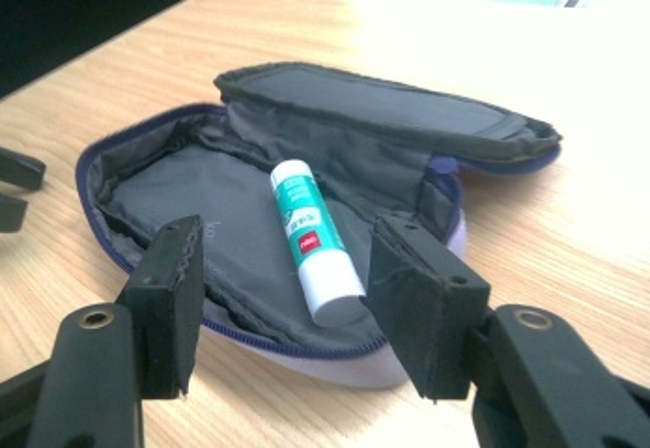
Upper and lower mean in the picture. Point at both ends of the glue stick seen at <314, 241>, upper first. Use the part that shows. <285, 161> and <344, 324>
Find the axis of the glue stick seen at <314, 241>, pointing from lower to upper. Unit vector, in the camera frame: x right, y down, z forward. x=-0.28, y=-0.71, z=0.65
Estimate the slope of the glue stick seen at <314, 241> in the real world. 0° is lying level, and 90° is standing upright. 1°
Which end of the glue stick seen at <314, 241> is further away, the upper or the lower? Upper
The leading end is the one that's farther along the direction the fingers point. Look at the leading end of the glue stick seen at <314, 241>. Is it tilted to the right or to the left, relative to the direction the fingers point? Left
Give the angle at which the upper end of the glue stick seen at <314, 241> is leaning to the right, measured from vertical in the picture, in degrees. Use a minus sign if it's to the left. -20
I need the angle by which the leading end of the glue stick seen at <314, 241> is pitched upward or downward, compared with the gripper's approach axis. 28° up
